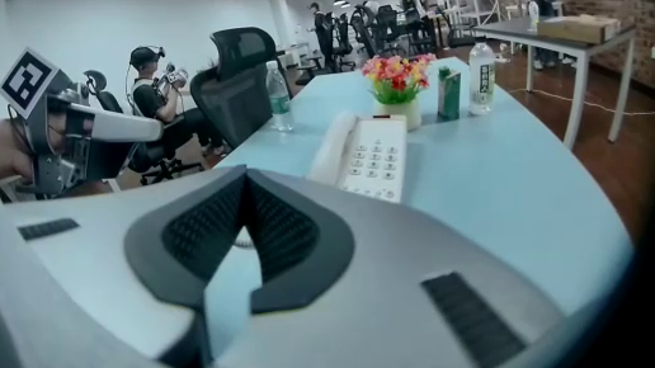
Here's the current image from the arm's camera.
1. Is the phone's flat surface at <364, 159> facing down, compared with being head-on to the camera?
No.
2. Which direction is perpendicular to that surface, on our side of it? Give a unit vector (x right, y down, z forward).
(-0.18, -0.51, -0.84)
